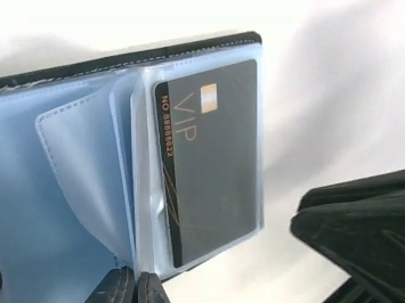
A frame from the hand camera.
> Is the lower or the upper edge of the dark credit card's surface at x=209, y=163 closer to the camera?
Upper.
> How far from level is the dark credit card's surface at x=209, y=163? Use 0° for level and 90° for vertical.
1°.
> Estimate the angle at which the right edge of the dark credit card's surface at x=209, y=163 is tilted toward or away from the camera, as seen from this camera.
47° away.
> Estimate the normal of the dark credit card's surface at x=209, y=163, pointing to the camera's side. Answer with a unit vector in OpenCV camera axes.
x=0.71, y=0.16, z=-0.69
